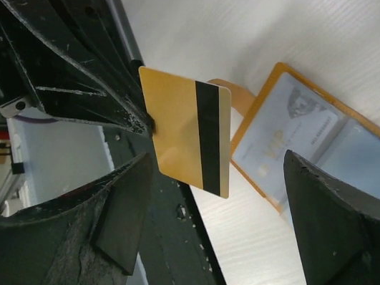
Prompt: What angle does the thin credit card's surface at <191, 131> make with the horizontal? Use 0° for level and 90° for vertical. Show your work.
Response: Normal (right, down, forward): (-0.46, 0.57, -0.68)
Up: (-0.73, 0.05, -0.68)
Result: 34 deg

